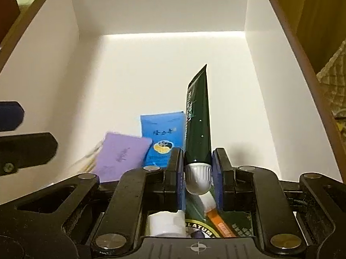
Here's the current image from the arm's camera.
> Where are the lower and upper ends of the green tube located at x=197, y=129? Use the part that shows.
x=197, y=194 and x=198, y=65
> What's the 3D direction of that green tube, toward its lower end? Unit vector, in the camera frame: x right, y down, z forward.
[-0.07, 0.76, -0.65]
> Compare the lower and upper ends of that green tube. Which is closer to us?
The lower end.
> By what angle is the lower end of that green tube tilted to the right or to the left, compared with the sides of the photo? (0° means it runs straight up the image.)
To the left by 1°.
